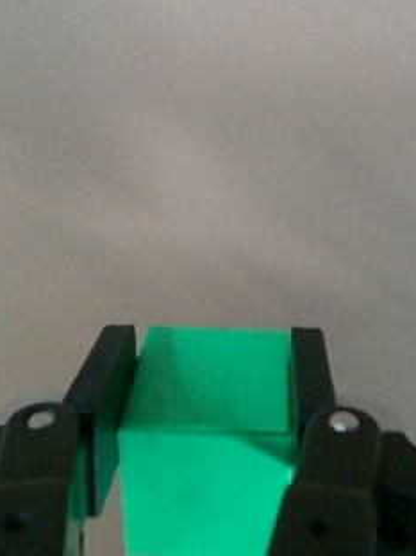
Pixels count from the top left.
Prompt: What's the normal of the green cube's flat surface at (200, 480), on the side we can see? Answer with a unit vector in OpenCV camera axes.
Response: (-0.10, 0.49, -0.87)

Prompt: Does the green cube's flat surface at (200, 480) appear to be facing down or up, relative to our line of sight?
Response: down

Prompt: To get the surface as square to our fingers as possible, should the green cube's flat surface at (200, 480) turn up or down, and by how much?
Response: turn it 13 degrees up

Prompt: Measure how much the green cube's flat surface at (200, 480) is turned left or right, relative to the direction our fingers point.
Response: 2 degrees left

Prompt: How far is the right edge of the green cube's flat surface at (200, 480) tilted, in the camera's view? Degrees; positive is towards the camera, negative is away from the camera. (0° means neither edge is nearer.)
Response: 8

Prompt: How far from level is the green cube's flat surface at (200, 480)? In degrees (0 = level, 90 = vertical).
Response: 3 degrees

